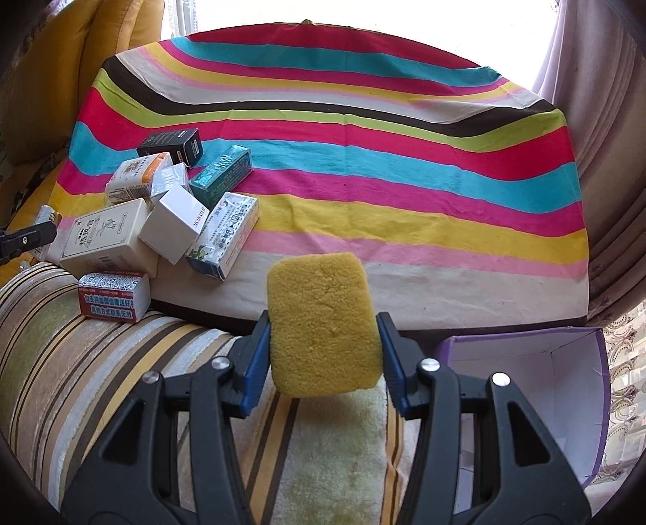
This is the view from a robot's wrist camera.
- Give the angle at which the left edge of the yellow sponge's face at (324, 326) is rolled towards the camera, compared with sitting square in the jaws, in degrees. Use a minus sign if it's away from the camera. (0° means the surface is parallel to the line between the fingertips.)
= 1
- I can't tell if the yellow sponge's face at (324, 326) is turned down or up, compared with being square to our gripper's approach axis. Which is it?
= up
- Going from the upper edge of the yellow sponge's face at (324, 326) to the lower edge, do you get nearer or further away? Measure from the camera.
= nearer
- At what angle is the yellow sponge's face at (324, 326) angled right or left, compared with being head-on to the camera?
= 1 degree right
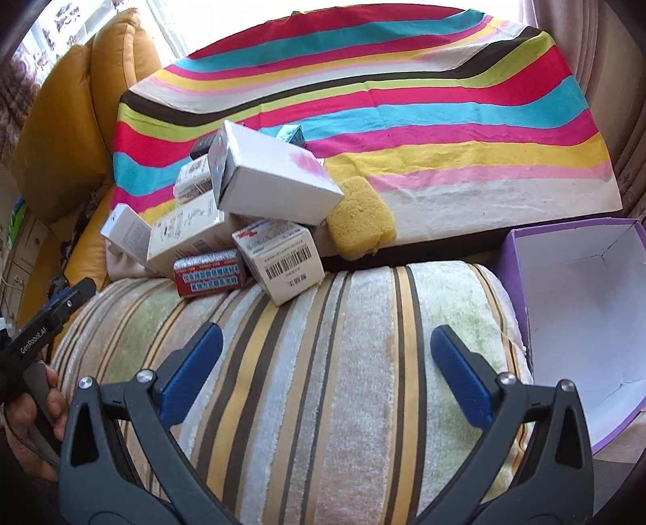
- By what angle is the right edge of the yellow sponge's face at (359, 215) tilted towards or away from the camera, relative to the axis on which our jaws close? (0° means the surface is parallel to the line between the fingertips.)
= 12 degrees towards
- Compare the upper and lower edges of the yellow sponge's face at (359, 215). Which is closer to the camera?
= lower
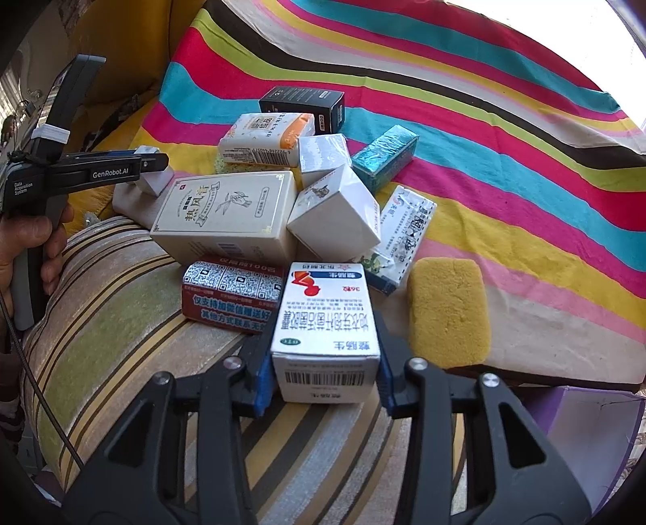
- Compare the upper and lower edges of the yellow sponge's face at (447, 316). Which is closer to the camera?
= lower
